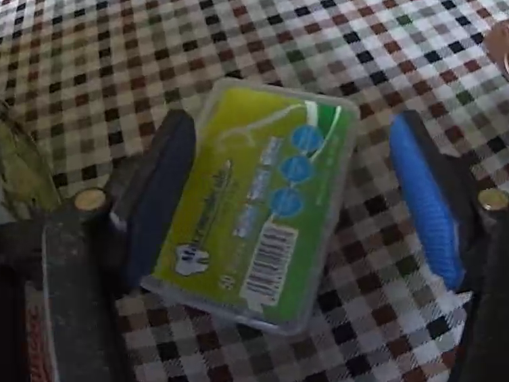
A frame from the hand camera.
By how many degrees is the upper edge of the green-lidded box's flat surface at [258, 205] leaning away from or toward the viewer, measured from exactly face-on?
Away from the viewer by 20°.

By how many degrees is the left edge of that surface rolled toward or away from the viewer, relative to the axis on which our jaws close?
Away from the viewer by 3°.

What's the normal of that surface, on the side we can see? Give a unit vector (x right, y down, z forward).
(-0.11, -0.37, -0.92)

